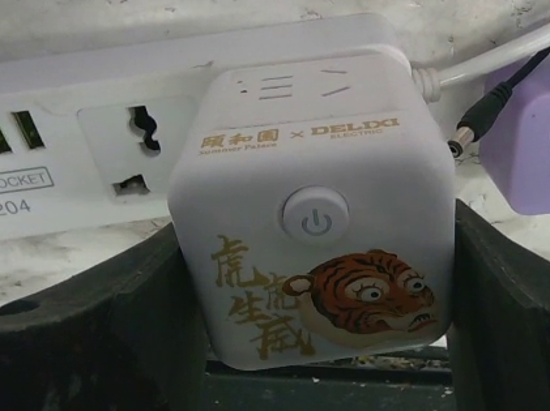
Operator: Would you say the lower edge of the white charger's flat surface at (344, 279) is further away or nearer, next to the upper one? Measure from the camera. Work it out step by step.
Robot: Normal (right, down, forward): [-0.06, 0.52, -0.85]
Result: further away
